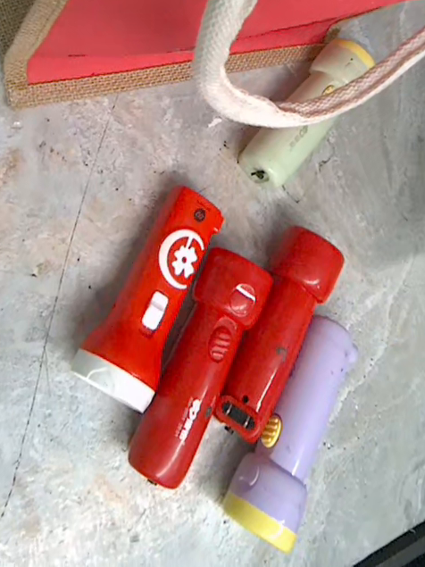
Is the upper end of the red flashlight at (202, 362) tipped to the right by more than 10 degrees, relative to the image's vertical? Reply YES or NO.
YES
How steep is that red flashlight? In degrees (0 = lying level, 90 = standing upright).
4 degrees
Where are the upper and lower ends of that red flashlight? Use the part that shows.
(246, 259) and (151, 481)
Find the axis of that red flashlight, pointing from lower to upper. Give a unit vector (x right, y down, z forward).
x=0.44, y=-0.89, z=0.05
